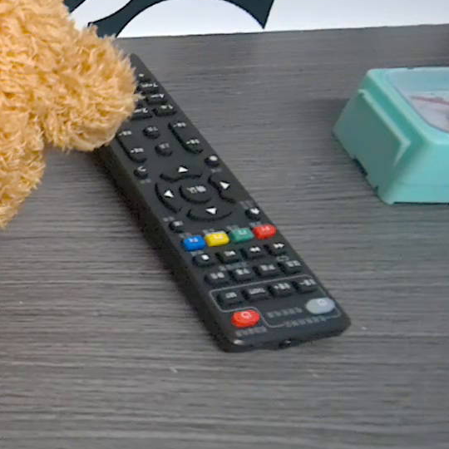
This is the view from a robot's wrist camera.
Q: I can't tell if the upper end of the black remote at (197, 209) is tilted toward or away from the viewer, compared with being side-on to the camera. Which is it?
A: away
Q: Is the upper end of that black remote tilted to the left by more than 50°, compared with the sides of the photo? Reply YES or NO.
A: NO
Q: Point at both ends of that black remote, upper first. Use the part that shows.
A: (110, 74) and (292, 355)
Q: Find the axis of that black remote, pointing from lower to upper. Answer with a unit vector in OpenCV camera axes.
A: [-0.44, -0.71, 0.55]
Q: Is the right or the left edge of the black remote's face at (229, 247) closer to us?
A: left
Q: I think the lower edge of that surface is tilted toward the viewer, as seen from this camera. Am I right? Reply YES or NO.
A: YES
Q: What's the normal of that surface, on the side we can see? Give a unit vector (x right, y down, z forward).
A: [0.35, -0.70, -0.62]
